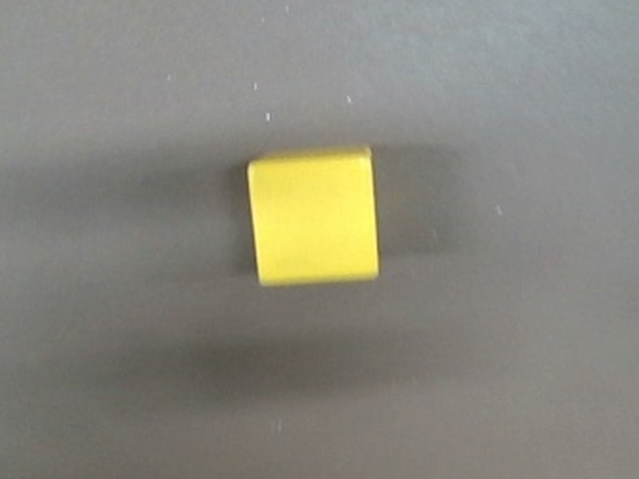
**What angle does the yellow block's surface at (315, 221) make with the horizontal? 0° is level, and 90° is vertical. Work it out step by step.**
Normal (right, down, forward): (-0.10, 0.19, -0.98)
Up: (-0.07, 0.21, -0.98)
Result: 2°

